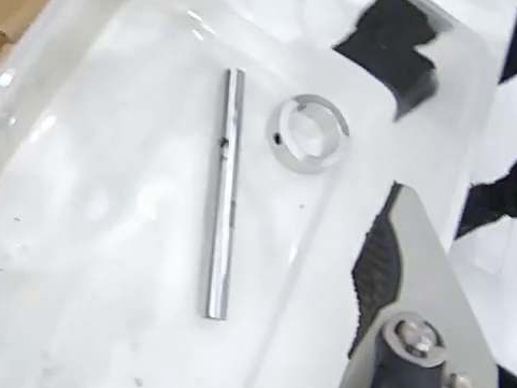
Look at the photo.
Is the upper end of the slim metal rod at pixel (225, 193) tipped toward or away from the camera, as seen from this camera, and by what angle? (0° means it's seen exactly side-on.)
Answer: Away from the camera by 17°.
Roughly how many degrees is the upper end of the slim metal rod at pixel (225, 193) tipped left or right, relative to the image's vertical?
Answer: Right by 5°.
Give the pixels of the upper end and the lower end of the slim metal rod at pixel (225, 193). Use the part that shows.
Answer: (235, 69) and (215, 320)
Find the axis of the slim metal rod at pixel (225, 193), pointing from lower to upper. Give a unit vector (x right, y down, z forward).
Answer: [0.06, -0.96, 0.29]
